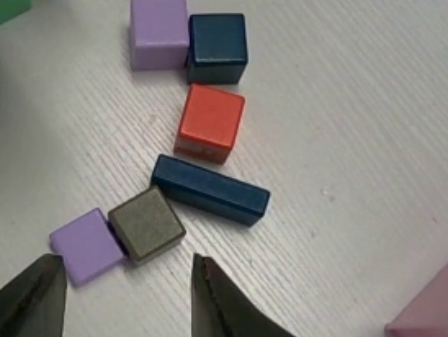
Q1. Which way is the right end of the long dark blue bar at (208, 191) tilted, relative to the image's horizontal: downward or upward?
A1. Down.

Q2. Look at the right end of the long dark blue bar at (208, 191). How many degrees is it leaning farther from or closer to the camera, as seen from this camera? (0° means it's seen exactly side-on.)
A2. Farther by 3 deg.

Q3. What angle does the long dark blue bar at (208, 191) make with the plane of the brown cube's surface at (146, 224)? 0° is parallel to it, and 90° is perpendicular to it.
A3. 1 deg.

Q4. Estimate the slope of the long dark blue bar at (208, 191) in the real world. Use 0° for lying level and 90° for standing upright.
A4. 1 deg.

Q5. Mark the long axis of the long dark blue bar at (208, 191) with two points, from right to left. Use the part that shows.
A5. (264, 212) and (152, 170)

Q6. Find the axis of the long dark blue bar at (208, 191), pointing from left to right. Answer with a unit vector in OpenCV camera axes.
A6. (0.93, 0.35, 0.06)

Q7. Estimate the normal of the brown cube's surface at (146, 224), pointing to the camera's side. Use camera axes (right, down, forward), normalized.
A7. (0.13, -0.27, -0.95)

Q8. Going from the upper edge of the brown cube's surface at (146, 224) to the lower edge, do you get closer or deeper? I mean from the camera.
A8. Closer.

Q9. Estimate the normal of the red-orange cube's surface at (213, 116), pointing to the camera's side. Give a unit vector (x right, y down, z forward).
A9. (0.12, -0.25, -0.96)

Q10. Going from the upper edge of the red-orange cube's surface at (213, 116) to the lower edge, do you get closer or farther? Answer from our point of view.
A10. Closer.

